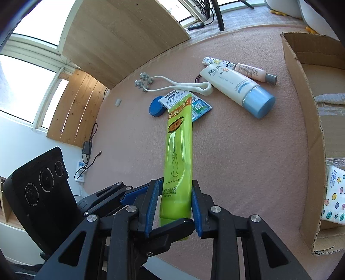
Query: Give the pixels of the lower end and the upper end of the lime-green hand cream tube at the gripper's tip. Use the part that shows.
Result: [174, 227] and [180, 92]
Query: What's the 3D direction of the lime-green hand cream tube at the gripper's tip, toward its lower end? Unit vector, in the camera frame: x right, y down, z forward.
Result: (-0.06, 0.87, -0.49)
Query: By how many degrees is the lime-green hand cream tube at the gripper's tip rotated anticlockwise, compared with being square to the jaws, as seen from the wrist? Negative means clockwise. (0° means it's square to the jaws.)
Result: -4
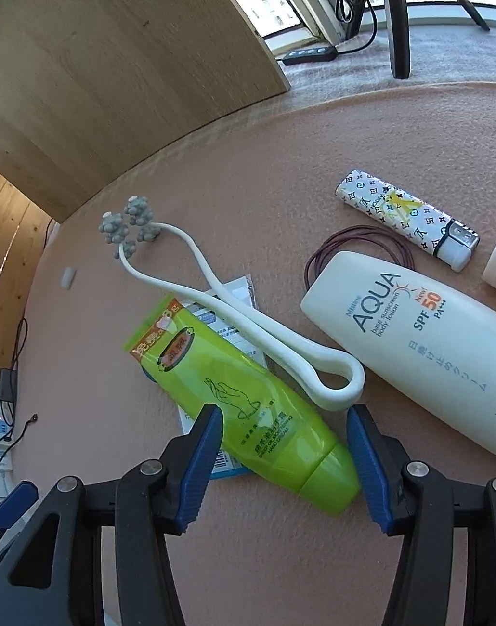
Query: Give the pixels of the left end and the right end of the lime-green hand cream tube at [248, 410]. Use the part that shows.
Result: [147, 316] and [356, 494]
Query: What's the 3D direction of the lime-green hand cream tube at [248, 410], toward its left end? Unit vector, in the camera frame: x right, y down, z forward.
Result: (-0.67, -0.42, 0.61)
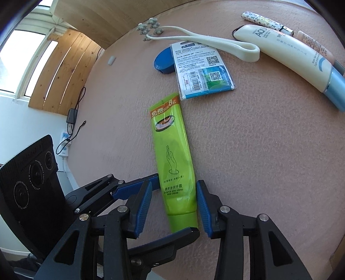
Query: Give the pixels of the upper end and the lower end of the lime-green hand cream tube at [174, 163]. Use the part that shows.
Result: [161, 95] and [187, 230]
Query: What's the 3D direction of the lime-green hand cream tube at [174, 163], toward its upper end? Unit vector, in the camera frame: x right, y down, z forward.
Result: (-0.18, -0.90, 0.40)
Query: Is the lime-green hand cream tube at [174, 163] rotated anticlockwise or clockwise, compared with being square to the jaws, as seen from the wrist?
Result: anticlockwise
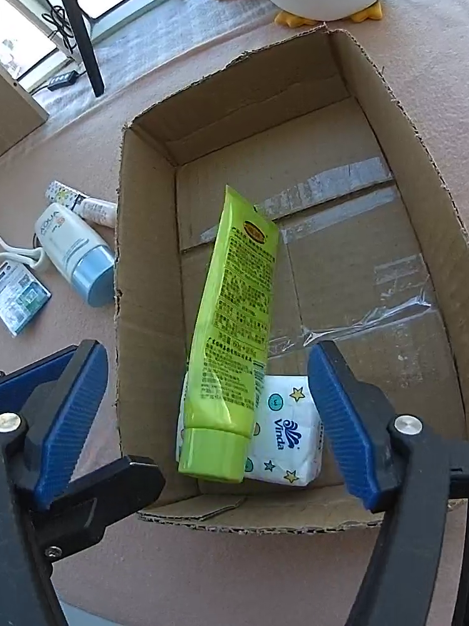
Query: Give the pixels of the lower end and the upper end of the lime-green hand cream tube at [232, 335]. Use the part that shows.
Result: [211, 480] and [250, 189]
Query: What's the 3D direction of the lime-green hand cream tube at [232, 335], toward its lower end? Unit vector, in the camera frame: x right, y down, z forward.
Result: (-0.12, 0.89, -0.45)
